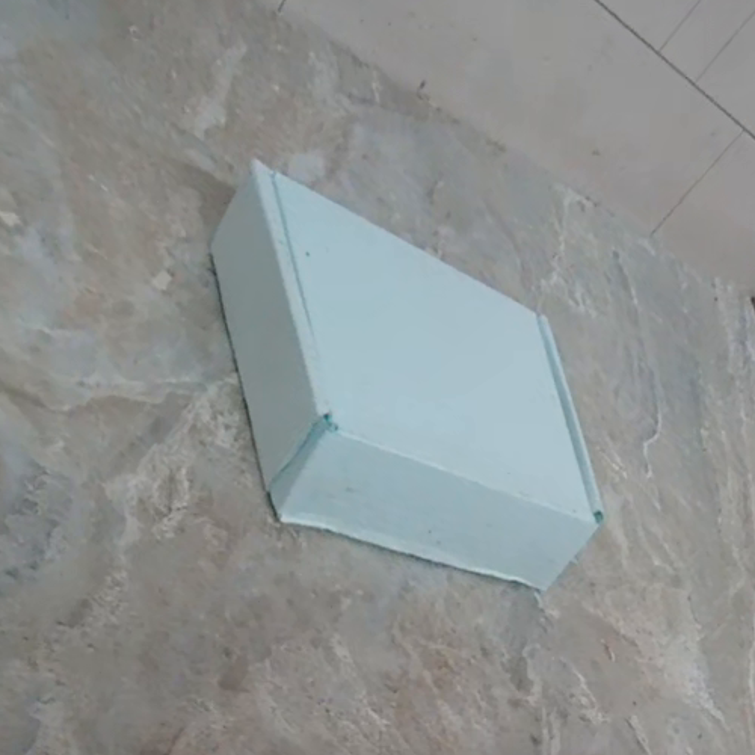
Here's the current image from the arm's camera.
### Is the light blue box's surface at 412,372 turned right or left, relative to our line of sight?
Right

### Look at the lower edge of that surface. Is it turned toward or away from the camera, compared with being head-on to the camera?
Toward

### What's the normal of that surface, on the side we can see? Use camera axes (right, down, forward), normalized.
x=0.58, y=-0.59, z=-0.55

